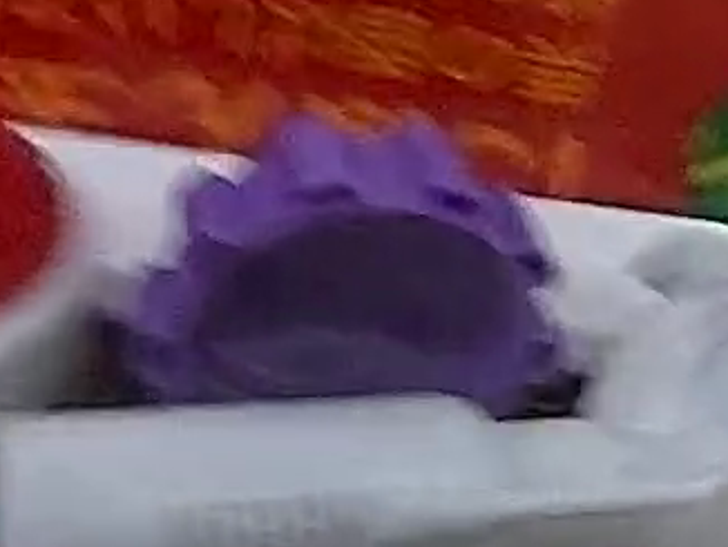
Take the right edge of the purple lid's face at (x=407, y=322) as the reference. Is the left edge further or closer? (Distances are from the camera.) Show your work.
Normal (right, down, forward): [0.18, 0.60, -0.78]
Result: closer
